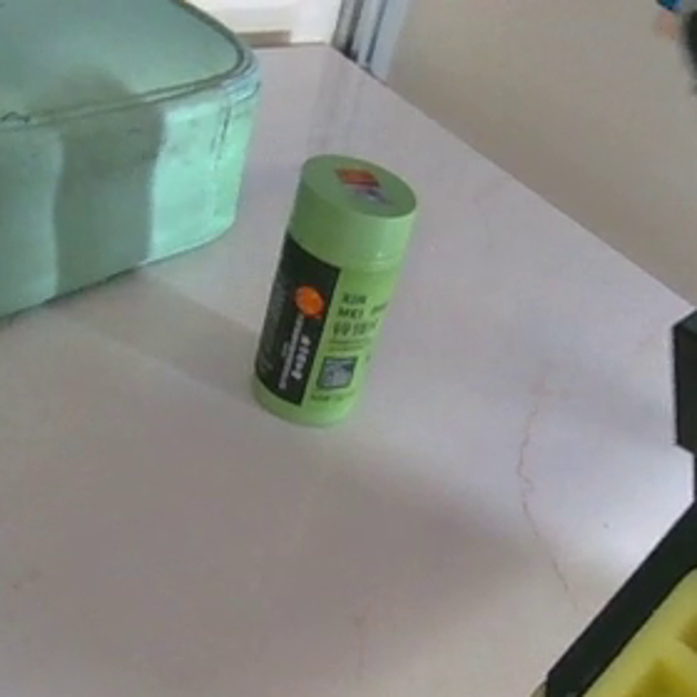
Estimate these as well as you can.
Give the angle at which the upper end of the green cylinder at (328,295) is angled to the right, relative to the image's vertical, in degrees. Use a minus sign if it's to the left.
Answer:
16
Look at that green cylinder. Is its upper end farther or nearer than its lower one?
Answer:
Nearer
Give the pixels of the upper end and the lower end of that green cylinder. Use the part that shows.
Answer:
(366,161) and (293,420)
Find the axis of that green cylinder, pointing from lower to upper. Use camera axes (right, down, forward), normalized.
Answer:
x=0.27, y=-0.83, z=-0.50
